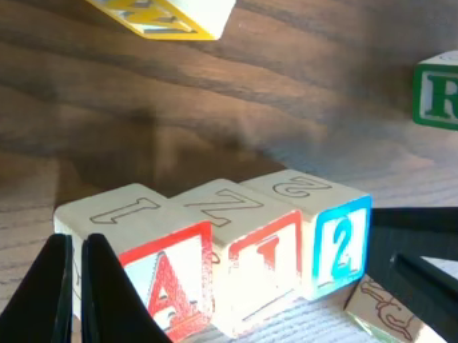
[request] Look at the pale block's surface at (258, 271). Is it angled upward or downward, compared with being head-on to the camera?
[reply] down
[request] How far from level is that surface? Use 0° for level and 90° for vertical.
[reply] 2 degrees
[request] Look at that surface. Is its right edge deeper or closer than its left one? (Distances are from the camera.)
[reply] deeper
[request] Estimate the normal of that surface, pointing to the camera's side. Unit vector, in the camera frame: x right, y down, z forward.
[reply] (0.72, 0.22, -0.66)
